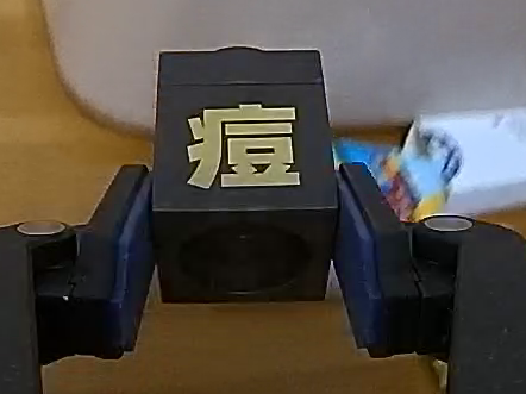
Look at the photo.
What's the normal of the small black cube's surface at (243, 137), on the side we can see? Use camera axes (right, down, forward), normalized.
(0.01, -0.67, -0.74)
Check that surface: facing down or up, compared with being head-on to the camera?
Up.
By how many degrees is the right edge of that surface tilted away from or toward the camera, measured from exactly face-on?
0°.
